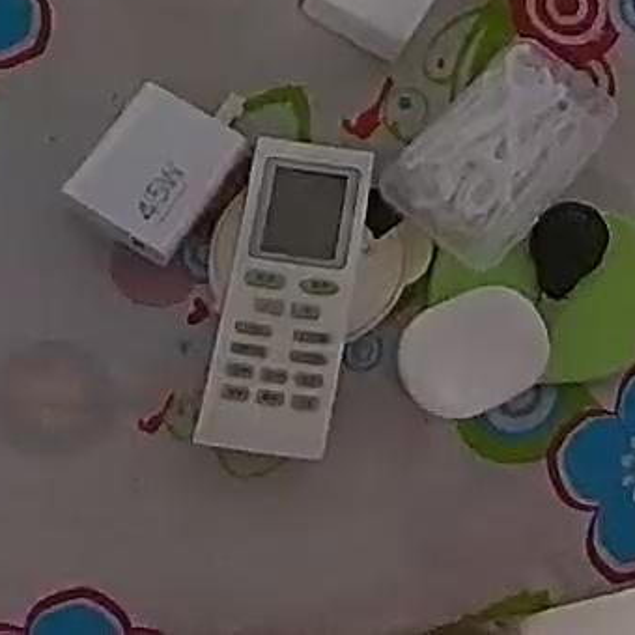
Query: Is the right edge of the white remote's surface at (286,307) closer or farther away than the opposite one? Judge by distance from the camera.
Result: farther away
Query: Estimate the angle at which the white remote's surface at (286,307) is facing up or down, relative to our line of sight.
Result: 8 degrees up
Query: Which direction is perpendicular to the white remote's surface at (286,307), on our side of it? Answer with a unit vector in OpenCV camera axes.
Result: [0.16, -0.13, -0.98]
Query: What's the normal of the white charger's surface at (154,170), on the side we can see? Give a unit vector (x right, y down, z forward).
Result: [0.14, -0.13, -0.98]
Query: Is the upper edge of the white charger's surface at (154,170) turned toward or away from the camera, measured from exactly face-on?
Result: away
